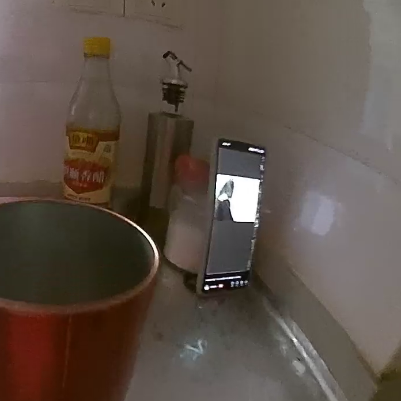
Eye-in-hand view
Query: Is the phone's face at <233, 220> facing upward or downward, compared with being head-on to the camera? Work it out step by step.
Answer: Normal (right, down, forward): x=0.60, y=0.19, z=-0.78
Result: down
